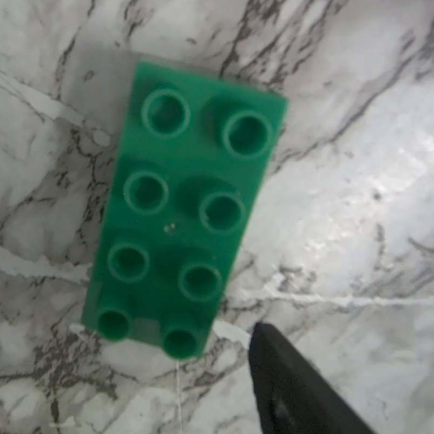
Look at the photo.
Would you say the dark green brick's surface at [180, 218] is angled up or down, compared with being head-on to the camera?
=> Down
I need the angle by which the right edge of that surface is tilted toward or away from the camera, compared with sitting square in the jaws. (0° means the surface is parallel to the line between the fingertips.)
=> Toward by 6 degrees
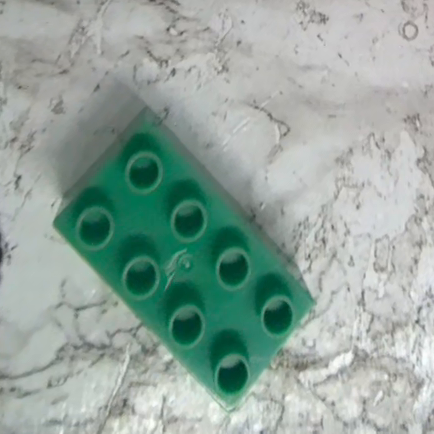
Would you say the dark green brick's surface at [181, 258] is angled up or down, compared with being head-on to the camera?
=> Down
